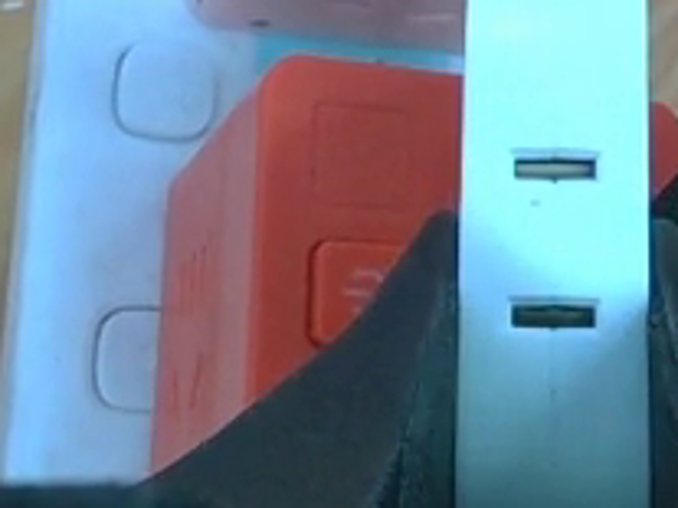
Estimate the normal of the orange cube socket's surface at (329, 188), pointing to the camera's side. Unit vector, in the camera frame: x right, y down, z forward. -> [0.32, -0.15, -0.93]
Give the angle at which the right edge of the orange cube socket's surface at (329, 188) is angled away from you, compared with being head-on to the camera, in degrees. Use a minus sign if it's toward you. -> 19
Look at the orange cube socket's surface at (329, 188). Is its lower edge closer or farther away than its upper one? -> Closer
